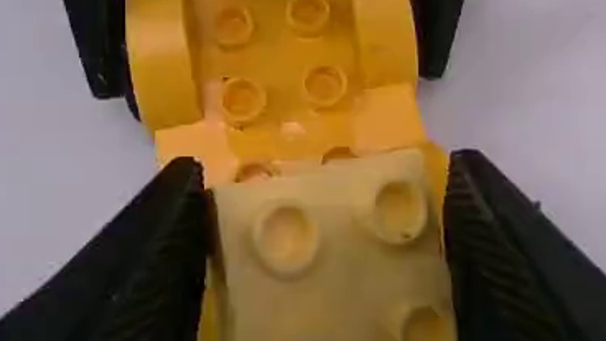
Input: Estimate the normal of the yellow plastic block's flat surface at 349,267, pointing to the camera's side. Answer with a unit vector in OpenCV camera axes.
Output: x=0.13, y=-0.02, z=-0.99
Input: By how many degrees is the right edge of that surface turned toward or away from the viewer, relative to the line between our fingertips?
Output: 10° away.
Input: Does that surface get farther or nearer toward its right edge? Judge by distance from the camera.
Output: Farther.
